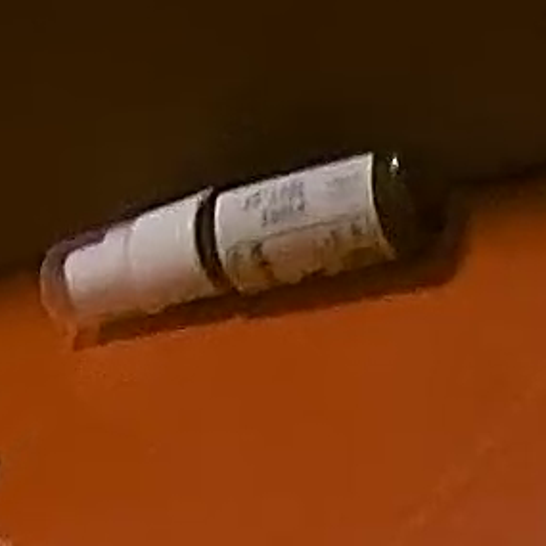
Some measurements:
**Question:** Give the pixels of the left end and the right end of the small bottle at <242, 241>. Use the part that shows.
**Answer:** <43, 296> and <444, 194>

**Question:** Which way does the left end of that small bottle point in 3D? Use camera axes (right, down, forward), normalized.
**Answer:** x=-0.85, y=0.16, z=0.50

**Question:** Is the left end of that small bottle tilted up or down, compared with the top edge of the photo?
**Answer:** down

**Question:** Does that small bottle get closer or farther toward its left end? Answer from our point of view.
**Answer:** farther

